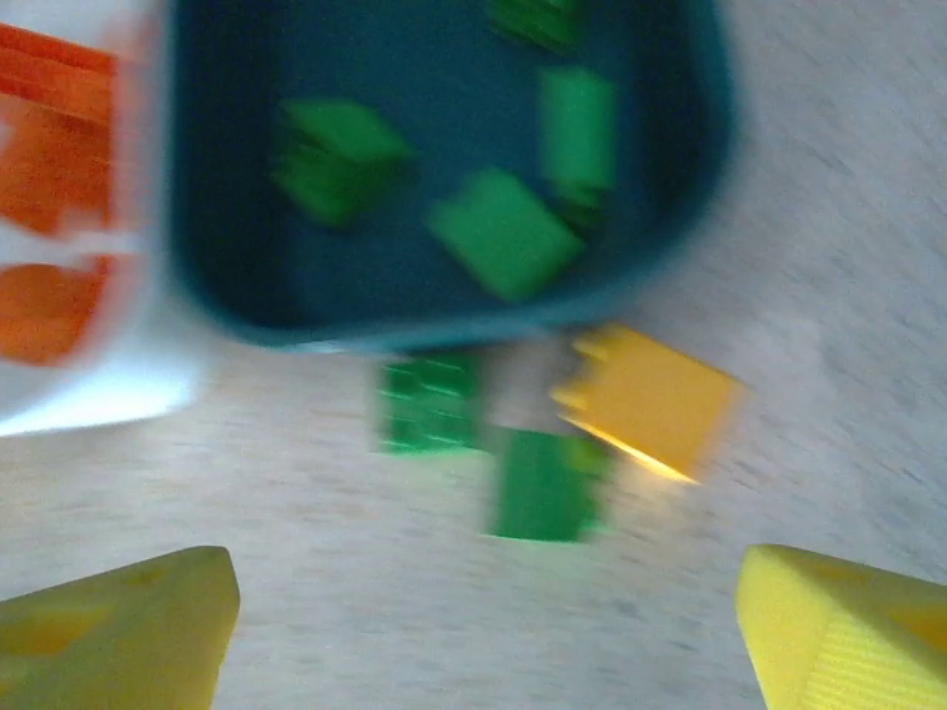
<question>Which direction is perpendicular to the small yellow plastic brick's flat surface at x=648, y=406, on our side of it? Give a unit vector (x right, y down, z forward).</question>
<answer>[-0.20, -0.22, -0.96]</answer>
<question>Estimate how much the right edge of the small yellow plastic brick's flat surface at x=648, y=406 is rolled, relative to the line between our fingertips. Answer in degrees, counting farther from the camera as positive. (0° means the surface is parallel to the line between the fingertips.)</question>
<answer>-11</answer>
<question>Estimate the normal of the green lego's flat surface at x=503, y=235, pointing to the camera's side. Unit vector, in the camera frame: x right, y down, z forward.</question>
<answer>[-0.19, -0.22, -0.96]</answer>
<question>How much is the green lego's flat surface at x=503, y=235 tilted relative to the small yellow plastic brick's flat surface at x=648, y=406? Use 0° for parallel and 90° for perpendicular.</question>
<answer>1°</answer>
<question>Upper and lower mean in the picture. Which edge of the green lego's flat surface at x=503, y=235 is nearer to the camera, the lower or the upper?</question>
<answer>Lower</answer>
